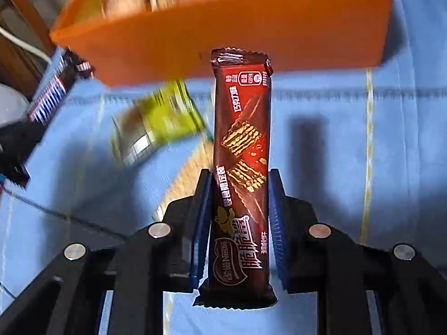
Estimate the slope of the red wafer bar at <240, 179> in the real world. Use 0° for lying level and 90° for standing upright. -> 7 degrees
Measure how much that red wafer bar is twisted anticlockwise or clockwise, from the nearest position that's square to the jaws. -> 2 degrees clockwise
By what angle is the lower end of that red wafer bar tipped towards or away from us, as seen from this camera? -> 7 degrees towards us
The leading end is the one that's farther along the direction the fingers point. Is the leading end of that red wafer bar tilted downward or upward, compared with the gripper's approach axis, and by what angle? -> 54 degrees upward
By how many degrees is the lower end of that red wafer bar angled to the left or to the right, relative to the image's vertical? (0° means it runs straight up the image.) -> 2 degrees to the left
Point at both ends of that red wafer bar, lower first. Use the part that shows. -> <237, 308> and <244, 48>
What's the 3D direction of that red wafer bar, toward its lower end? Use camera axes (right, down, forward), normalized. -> x=-0.04, y=0.99, z=-0.14
